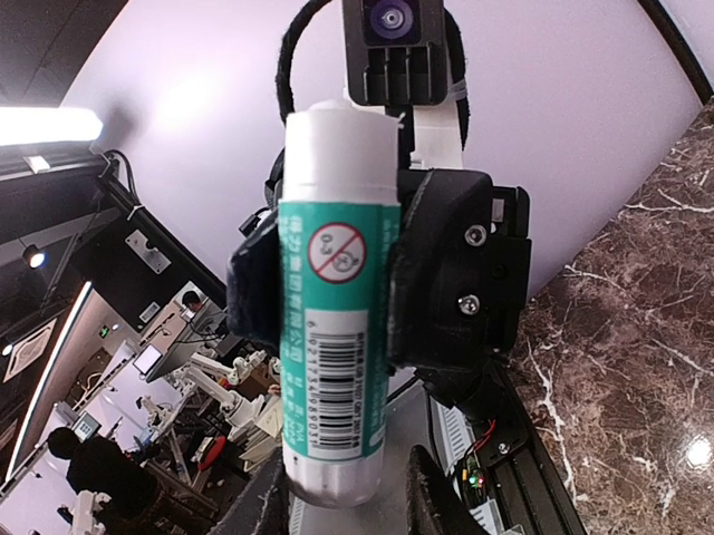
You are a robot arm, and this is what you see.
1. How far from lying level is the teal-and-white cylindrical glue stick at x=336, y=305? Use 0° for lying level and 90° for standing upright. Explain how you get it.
Ends: upper x=343, y=102; lower x=330, y=507
Axis, lower to upper (right, down, forward): [0.04, -0.98, -0.18]
Up: [-0.71, -0.68, -0.20]
Result: 42°
